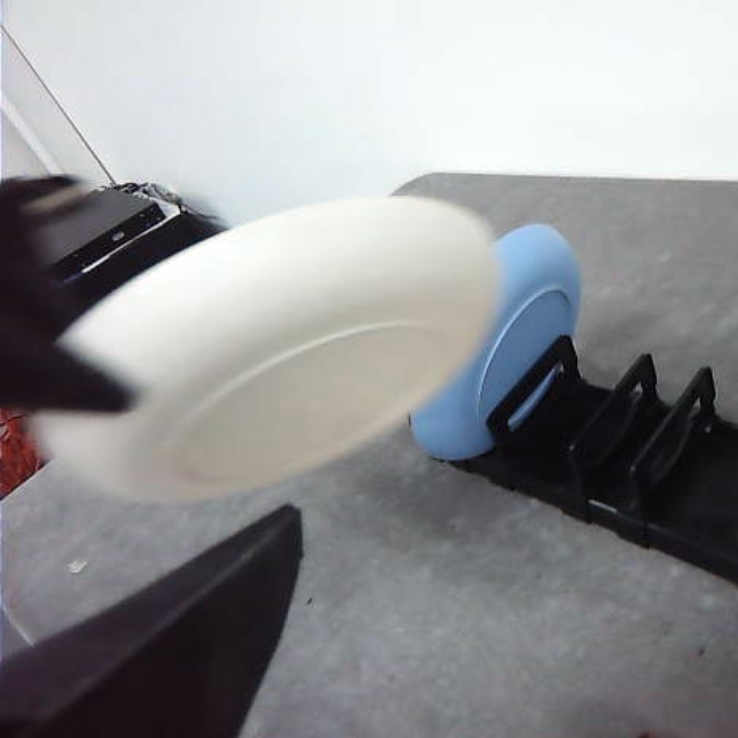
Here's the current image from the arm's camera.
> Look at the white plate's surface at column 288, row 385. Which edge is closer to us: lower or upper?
The upper edge
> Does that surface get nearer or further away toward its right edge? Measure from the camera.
Further away
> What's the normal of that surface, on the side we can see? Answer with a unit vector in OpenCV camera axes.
(0.48, 0.71, -0.51)
